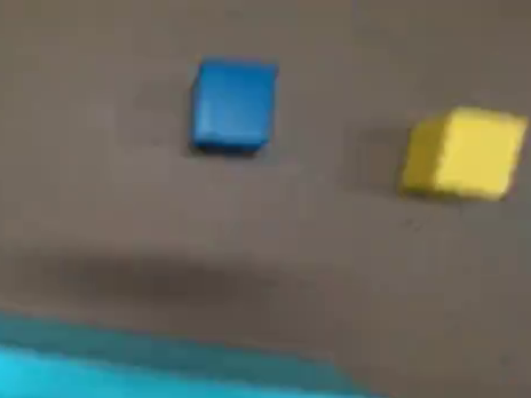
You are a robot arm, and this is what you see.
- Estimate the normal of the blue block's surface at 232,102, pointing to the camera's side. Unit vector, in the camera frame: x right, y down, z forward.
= (0.18, -0.02, -0.98)
